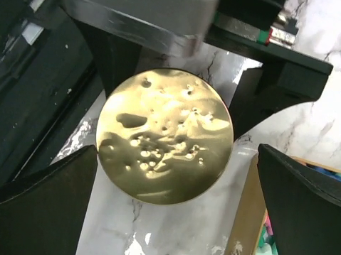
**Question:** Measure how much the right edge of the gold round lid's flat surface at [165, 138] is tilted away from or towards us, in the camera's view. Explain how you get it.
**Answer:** Normal (right, down, forward): [0.02, -0.03, -1.00]
Result: 0 degrees

